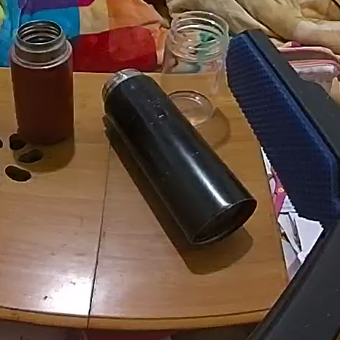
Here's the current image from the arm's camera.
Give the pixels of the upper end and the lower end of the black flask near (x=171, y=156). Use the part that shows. (x=113, y=74) and (x=228, y=235)
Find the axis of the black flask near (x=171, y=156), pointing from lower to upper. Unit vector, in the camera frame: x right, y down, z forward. (-0.48, -0.71, 0.51)
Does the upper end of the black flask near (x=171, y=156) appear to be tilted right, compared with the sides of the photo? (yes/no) no
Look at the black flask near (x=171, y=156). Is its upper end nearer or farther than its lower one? farther
